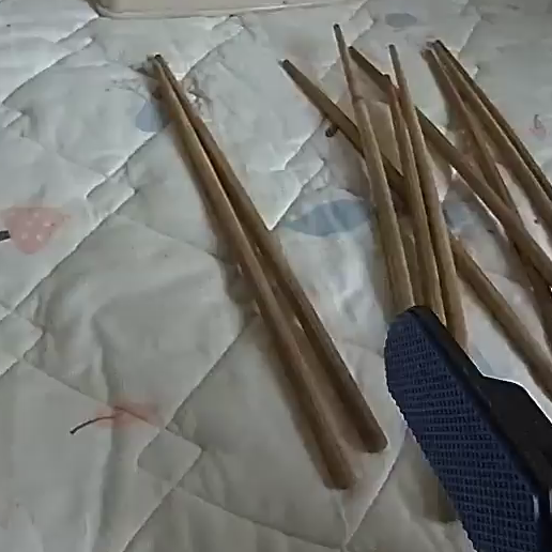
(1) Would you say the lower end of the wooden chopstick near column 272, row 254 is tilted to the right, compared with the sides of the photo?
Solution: yes
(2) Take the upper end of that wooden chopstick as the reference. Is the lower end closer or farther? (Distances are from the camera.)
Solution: closer
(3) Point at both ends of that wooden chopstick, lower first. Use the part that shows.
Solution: column 379, row 452 and column 158, row 57
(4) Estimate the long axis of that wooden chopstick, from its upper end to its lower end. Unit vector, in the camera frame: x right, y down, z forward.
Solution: x=0.43, y=0.77, z=-0.47
